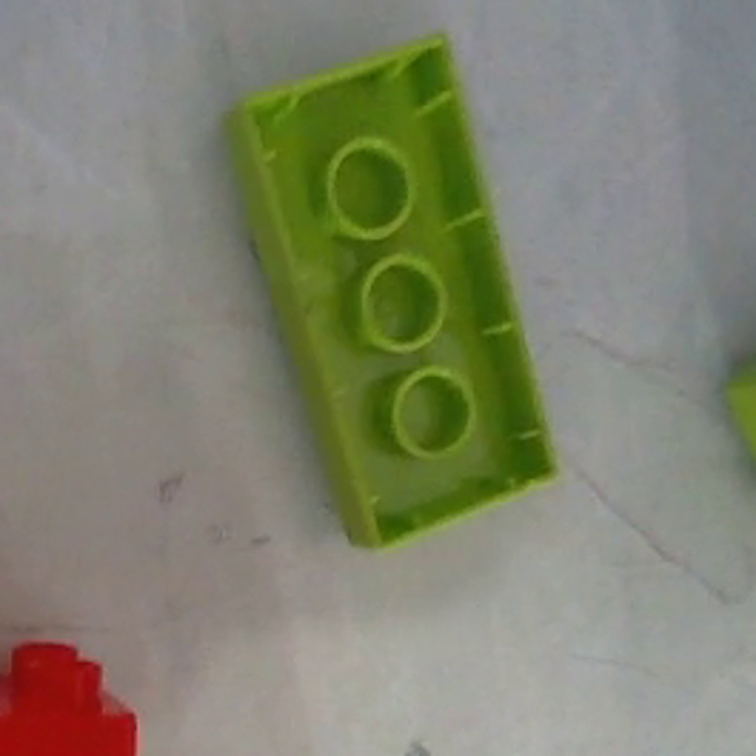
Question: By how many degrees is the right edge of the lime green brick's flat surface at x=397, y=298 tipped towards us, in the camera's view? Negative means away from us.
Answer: -26

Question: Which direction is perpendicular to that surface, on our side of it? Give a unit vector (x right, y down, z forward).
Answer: x=0.42, y=-0.08, z=-0.90

